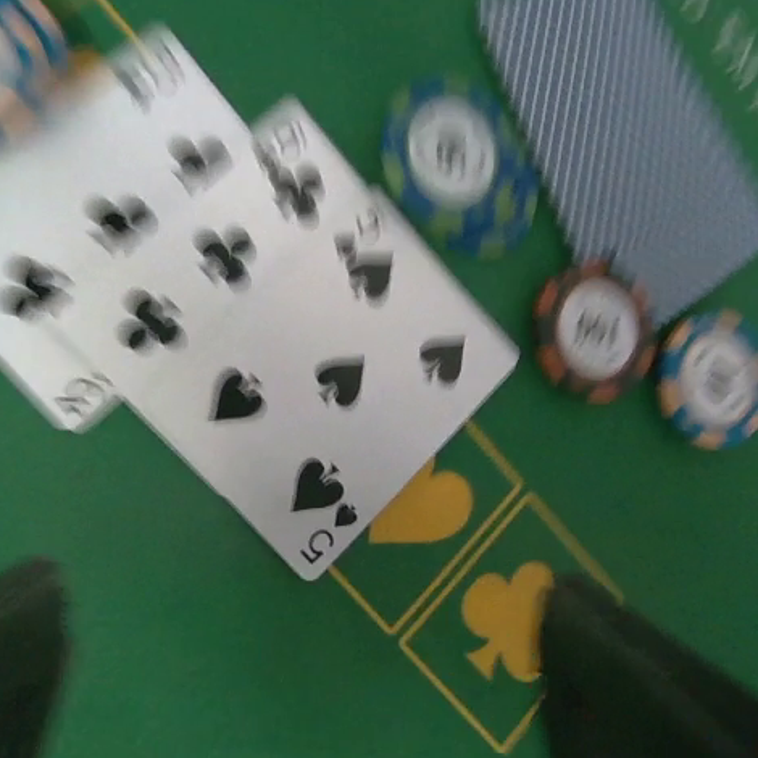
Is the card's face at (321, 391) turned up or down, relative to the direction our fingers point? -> Up.
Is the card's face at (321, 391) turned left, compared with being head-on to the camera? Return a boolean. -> False
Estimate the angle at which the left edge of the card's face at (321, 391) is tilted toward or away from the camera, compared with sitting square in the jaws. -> Toward by 16°.
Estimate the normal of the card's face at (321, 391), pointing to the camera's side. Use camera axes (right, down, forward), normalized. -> (0.37, -0.10, -0.92)
